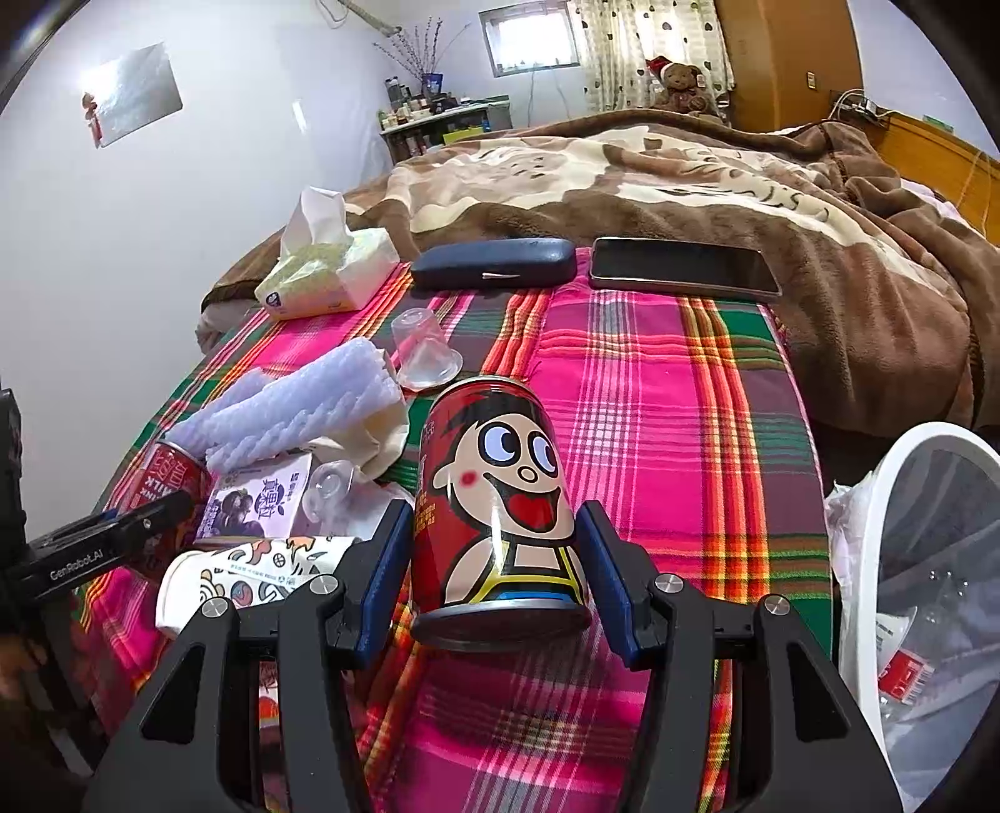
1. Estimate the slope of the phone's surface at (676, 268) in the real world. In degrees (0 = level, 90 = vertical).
5°.
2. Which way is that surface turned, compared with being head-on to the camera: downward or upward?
Upward.
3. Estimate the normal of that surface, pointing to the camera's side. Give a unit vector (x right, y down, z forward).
x=-0.21, y=-0.62, z=-0.75
